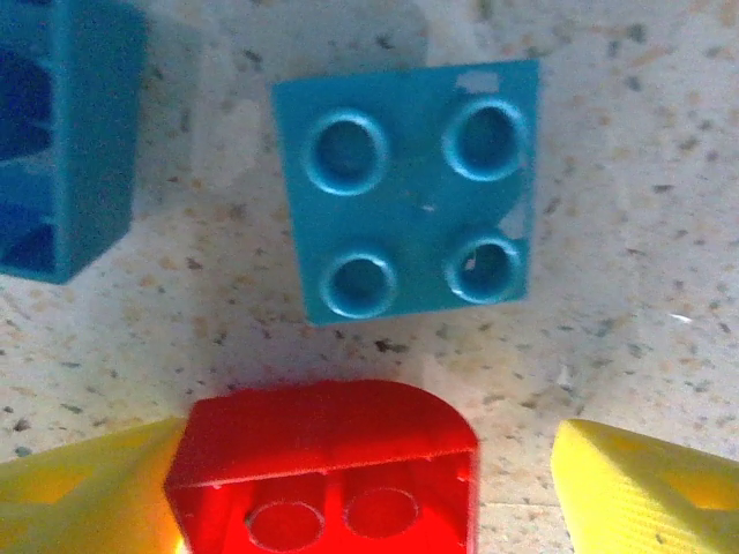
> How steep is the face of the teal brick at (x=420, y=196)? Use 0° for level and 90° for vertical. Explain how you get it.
Normal (right, down, forward): [0.06, 0.38, -0.92]
Up: [0.09, 0.41, -0.91]
Result: 3 degrees
